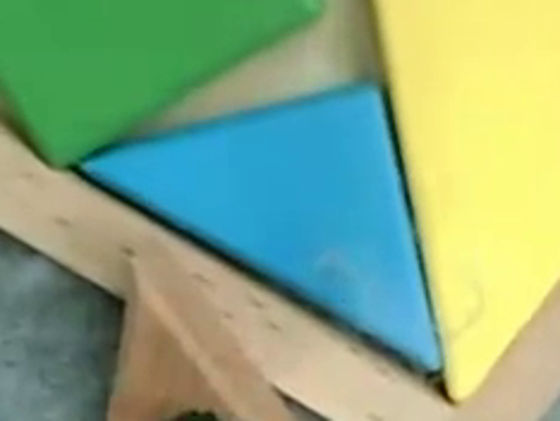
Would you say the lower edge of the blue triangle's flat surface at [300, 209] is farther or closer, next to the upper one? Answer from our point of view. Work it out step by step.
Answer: Normal (right, down, forward): [0.00, 0.30, -0.95]
Result: farther
